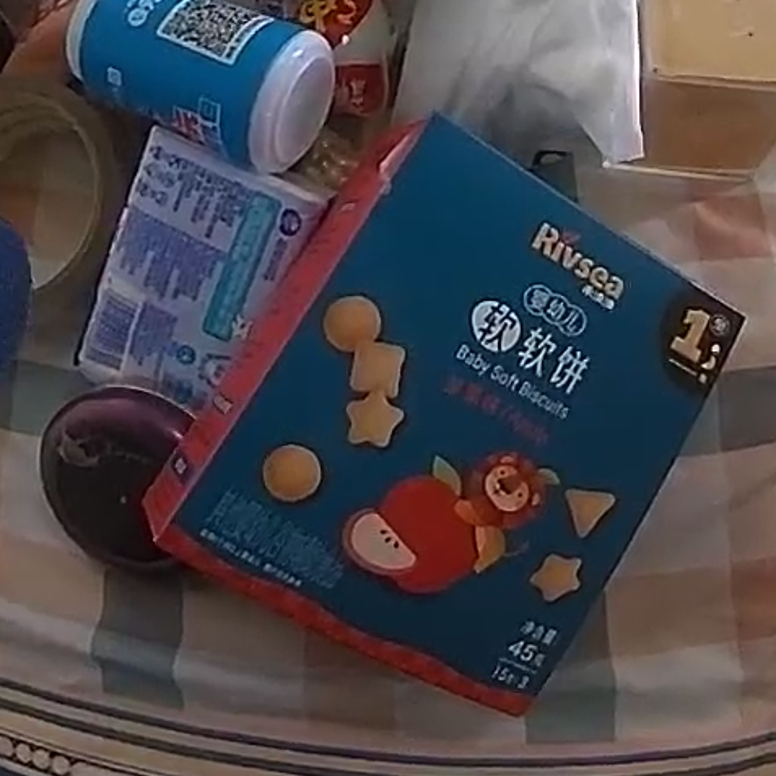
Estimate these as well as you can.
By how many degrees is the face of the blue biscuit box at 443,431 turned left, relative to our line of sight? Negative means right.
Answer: -20
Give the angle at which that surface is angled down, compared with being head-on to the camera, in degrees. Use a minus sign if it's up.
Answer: 4
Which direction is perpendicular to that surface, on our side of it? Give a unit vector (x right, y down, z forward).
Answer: (0.29, 0.04, -0.96)
